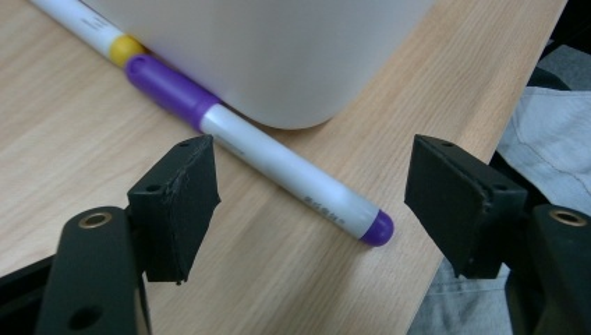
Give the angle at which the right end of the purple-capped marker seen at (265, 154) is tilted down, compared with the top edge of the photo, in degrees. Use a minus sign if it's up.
34
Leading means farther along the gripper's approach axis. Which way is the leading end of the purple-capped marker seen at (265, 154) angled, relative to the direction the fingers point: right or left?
Left.
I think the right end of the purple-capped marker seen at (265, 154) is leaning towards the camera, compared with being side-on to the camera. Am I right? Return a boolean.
True
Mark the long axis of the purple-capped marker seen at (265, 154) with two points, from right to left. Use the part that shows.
(389, 239) and (128, 60)
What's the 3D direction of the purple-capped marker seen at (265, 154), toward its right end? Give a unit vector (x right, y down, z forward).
(0.82, 0.56, -0.12)
